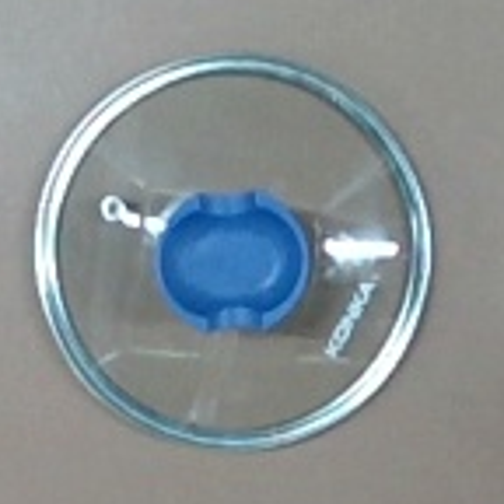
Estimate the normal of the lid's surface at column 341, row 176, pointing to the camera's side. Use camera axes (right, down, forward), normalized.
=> x=-0.01, y=0.03, z=-1.00
